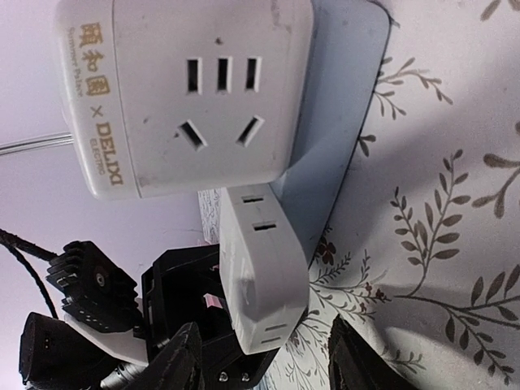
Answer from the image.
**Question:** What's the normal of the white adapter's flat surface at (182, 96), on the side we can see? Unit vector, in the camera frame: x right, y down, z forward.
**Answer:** [0.27, 0.65, -0.71]

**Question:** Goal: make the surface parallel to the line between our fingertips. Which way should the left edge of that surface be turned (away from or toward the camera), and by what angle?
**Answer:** turn it 15 degrees away from the camera

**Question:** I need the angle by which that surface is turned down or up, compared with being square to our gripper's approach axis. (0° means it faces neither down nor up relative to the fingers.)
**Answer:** 17 degrees down

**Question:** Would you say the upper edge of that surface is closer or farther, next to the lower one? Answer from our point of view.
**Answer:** closer

